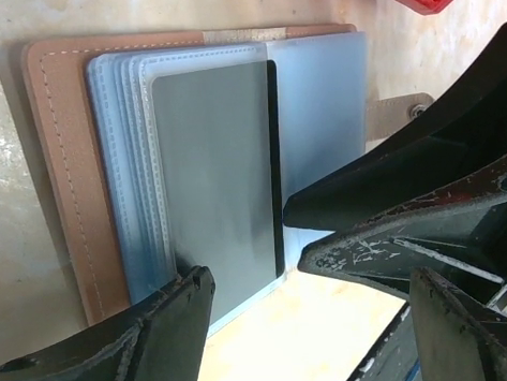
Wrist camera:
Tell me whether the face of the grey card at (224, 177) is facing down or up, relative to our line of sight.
Down.
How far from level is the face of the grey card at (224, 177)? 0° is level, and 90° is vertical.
4°.
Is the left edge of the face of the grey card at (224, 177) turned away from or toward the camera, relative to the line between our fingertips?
Toward.
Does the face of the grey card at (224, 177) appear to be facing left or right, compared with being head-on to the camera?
Right.
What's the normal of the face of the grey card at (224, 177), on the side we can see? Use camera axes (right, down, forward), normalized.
[0.76, 0.16, -0.62]
